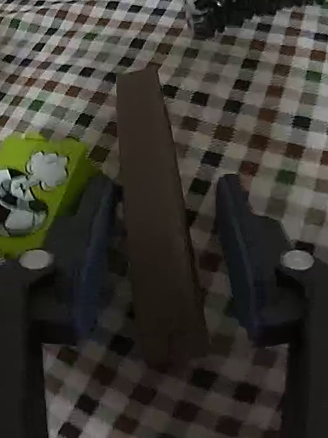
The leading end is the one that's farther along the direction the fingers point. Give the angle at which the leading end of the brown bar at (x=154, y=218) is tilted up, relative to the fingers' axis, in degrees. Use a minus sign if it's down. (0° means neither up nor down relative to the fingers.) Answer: 34
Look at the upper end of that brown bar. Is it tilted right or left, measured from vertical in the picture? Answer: Left
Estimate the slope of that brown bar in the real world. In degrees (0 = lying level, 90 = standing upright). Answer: 2 degrees
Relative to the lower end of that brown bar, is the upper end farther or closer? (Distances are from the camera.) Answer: Farther
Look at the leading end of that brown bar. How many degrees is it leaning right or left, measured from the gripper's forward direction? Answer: 9 degrees left
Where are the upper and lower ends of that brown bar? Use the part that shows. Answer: (x=135, y=68) and (x=177, y=365)
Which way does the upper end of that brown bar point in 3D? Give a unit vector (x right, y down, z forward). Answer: x=-0.14, y=-0.93, z=0.35
